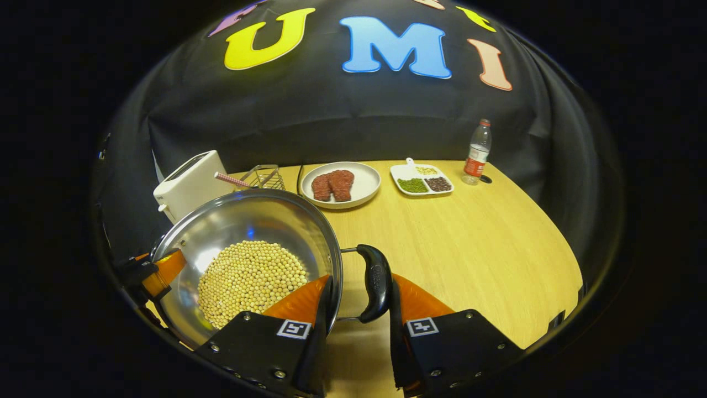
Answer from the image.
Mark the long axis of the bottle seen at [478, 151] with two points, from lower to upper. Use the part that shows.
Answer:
[468, 184] and [484, 118]
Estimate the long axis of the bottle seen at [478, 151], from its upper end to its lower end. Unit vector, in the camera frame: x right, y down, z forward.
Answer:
x=-0.03, y=0.86, z=0.52
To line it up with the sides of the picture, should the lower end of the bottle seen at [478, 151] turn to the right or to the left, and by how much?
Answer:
Turn it right by 14 degrees
